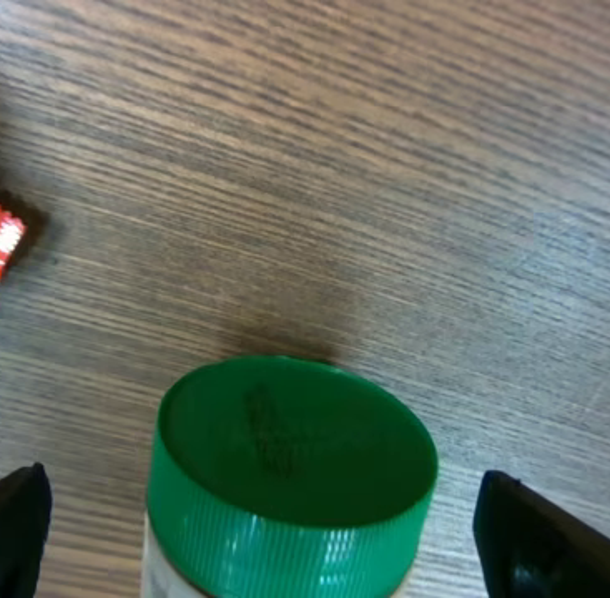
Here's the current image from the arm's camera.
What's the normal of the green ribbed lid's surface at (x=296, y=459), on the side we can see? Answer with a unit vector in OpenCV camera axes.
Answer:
(0.20, -0.90, -0.38)
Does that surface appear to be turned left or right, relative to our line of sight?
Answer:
Right
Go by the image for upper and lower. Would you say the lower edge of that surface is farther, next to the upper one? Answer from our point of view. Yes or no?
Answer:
No
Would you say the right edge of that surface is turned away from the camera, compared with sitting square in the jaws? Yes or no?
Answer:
Yes
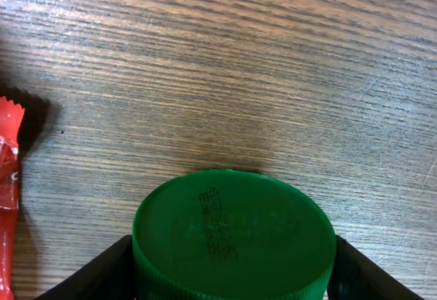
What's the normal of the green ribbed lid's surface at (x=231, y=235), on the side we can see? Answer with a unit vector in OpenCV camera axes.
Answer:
(0.06, -0.86, -0.50)
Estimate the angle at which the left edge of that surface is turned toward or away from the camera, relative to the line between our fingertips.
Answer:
5 degrees toward the camera
